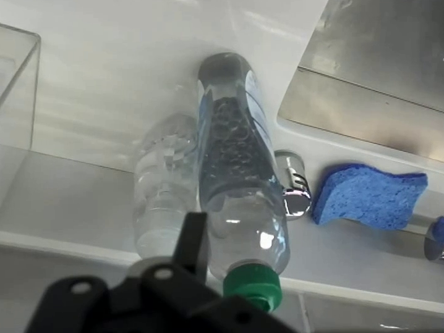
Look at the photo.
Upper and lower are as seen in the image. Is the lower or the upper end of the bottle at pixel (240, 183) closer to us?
The lower end

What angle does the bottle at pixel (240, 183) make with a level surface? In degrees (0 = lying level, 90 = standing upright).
76 degrees

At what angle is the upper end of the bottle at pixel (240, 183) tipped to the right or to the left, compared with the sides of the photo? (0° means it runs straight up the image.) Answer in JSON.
{"direction": "left", "degrees": 7}

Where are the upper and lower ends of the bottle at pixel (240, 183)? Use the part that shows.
(224, 53) and (256, 312)

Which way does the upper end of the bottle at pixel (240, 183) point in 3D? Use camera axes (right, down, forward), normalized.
x=-0.08, y=-0.77, z=0.63

